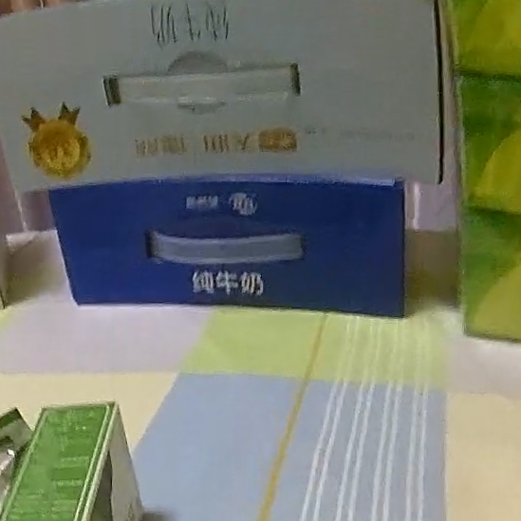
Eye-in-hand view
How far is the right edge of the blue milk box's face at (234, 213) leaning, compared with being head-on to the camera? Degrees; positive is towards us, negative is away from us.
13

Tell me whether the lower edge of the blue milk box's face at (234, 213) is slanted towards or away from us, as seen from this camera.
Away from us

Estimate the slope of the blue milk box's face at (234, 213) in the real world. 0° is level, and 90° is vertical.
88 degrees

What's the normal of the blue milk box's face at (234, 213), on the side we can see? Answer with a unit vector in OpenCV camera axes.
x=-0.18, y=0.31, z=-0.93

